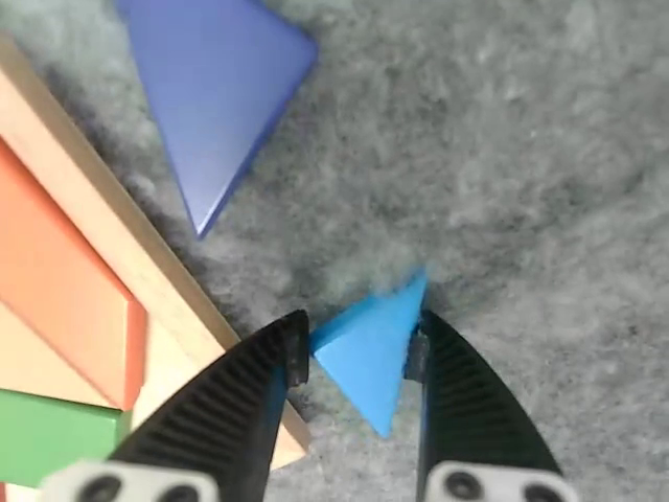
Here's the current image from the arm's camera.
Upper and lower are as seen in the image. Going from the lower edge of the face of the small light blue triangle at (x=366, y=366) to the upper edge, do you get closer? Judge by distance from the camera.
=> yes
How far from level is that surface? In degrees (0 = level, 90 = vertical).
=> 6 deg
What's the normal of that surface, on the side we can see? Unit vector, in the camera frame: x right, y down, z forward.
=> (-0.03, 0.35, -0.94)
